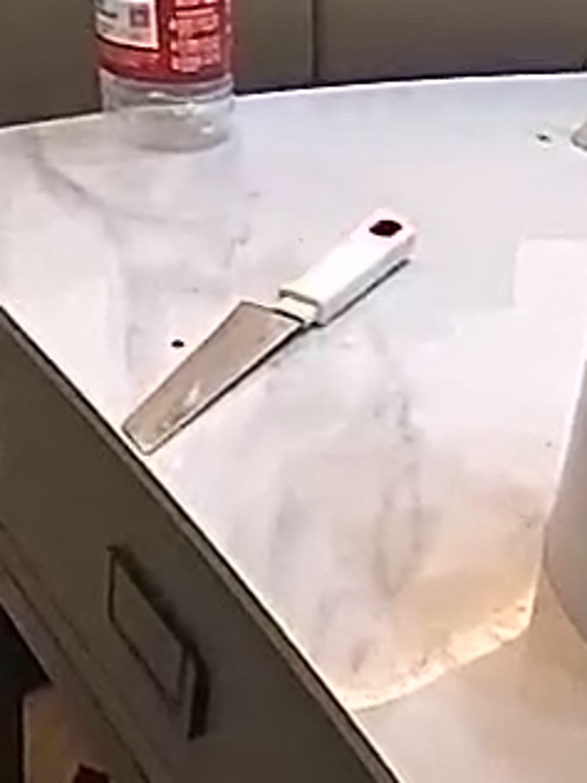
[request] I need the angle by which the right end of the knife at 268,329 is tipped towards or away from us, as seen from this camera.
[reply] Away from us by 46 degrees.
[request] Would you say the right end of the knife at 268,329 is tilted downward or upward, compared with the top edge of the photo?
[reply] Upward.
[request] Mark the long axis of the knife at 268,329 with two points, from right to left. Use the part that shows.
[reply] 410,224 and 125,435
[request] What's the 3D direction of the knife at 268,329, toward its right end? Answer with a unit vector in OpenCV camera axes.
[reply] (0.56, -0.44, 0.70)
